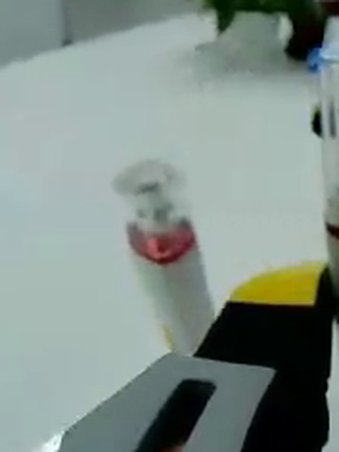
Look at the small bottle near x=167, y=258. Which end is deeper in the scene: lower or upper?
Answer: Lower.
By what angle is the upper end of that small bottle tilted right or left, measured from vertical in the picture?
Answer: 15° left.
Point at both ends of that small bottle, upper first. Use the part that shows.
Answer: x=146, y=161 and x=198, y=352
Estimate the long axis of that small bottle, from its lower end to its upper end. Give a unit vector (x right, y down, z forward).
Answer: (-0.17, -0.85, -0.50)
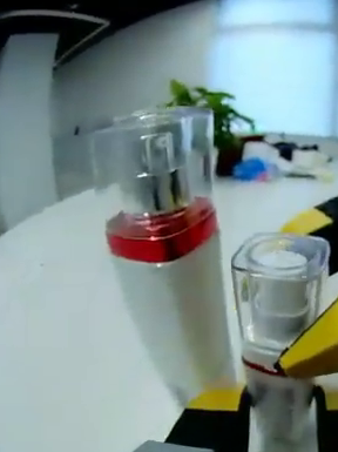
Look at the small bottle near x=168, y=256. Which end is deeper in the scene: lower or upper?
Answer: Lower.
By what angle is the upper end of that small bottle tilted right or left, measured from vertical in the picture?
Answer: 9° left.
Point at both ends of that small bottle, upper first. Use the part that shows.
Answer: x=157, y=109 and x=204, y=400
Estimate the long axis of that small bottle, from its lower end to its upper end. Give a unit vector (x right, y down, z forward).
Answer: (-0.14, -0.97, -0.19)
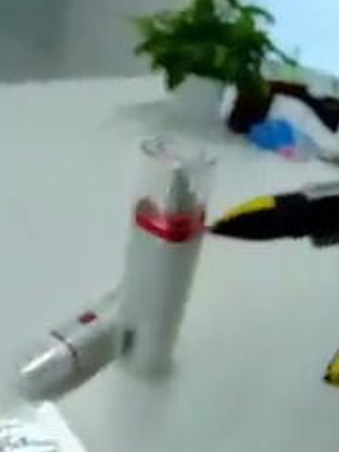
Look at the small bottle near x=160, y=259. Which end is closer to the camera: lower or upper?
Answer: Upper.
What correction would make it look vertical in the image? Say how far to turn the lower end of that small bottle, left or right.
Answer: Turn it 11° right.
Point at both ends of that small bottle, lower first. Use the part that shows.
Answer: x=137, y=376 and x=182, y=141
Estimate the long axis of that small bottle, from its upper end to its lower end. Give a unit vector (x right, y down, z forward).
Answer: (-0.17, 0.91, 0.39)
